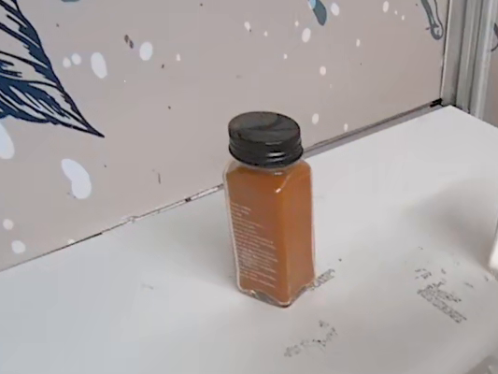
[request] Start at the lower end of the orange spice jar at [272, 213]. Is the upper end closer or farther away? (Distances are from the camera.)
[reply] Closer
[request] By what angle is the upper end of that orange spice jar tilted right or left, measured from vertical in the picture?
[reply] 6 degrees left
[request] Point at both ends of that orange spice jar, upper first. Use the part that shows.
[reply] [261, 110] and [281, 307]
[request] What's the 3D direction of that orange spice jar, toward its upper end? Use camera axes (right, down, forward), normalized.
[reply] [-0.07, -0.90, -0.43]
